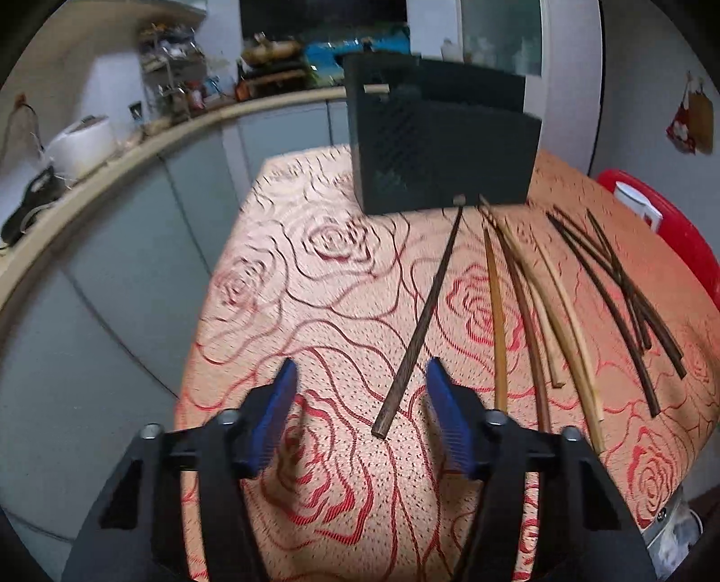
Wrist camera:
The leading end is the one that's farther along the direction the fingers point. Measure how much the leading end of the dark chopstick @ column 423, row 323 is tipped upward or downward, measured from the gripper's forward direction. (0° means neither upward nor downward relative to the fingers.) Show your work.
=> Ends: upper column 461, row 206; lower column 376, row 437
Axis, lower to upper (right, down, forward): [0.41, -0.66, 0.63]
Fingers: [-0.01, -0.25, 0.97]
Result: up by 32 deg
